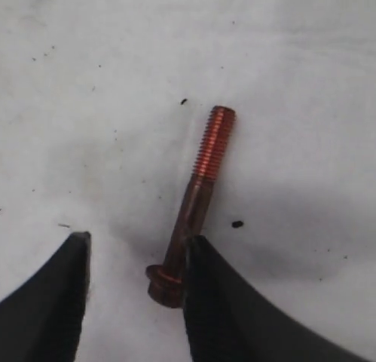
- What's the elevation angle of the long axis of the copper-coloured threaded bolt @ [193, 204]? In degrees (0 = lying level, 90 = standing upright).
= 3°
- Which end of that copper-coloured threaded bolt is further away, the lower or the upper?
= The lower end
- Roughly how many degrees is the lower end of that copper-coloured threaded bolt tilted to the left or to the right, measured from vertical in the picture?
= To the left by 20°
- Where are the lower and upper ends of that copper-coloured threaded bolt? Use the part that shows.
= [158, 303] and [227, 108]
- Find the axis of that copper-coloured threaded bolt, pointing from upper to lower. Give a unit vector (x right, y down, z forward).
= (-0.33, 0.94, 0.09)
